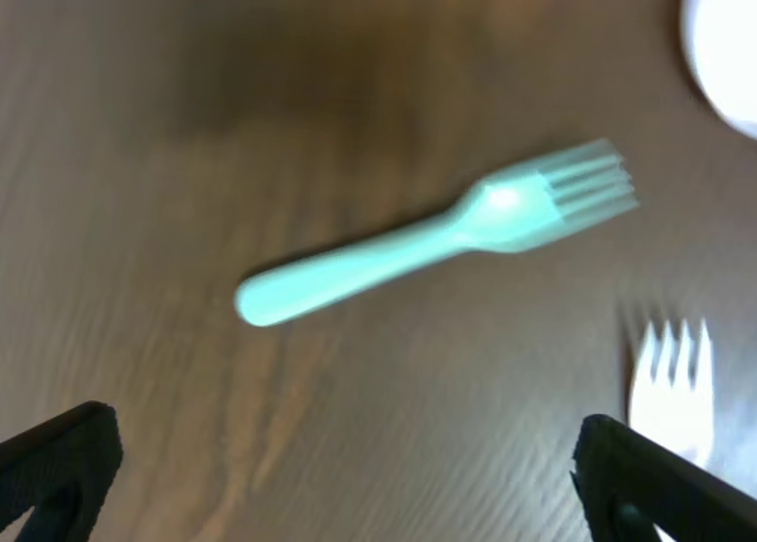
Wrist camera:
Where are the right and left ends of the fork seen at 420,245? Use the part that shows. 626,171 and 237,311
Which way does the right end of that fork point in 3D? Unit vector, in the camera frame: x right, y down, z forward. x=0.91, y=-0.32, z=-0.26
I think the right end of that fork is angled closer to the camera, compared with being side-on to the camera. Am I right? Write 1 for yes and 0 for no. 1
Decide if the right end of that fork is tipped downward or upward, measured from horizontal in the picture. Upward
